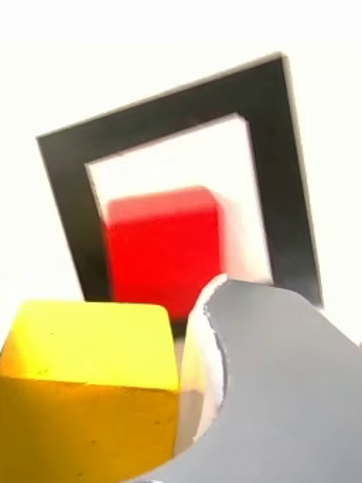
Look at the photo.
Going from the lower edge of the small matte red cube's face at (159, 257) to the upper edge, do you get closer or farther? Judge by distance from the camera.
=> closer
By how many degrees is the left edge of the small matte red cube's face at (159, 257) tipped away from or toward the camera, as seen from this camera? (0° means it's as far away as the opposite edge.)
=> 6 deg toward
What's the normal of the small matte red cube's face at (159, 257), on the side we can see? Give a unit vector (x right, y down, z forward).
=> [0.14, 0.22, -0.96]
